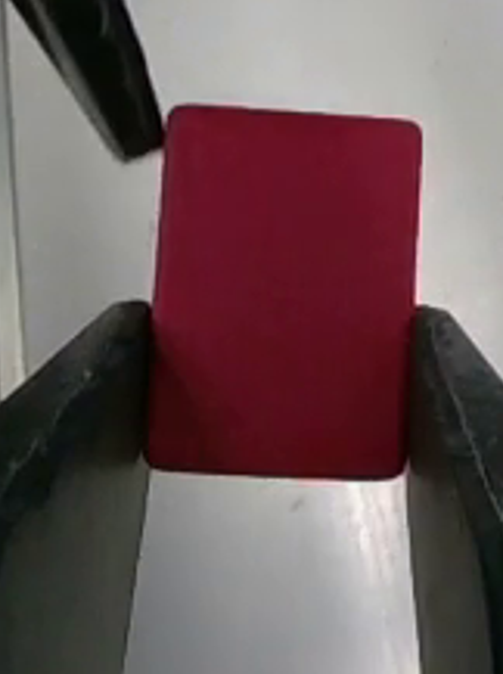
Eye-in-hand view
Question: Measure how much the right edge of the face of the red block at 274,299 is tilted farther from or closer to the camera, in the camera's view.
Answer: farther by 2 degrees

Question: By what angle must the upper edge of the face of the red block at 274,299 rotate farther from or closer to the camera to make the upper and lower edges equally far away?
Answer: turn it closer to the camera by 2 degrees

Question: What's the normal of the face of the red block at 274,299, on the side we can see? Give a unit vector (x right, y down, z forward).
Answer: x=0.02, y=-0.01, z=-1.00

